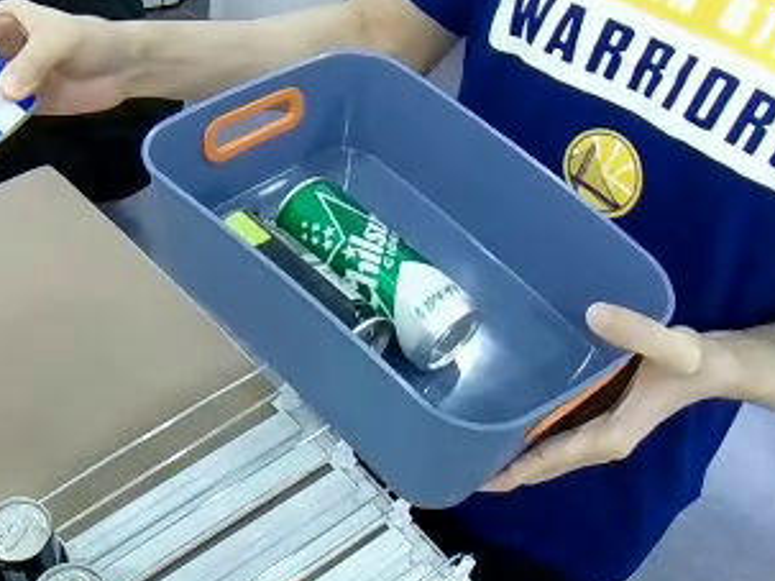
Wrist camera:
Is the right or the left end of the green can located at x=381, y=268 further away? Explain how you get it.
Ends: left x=293, y=190; right x=466, y=350
Axis, right to left (right, down, forward): [-0.68, -0.65, 0.35]
Result: left
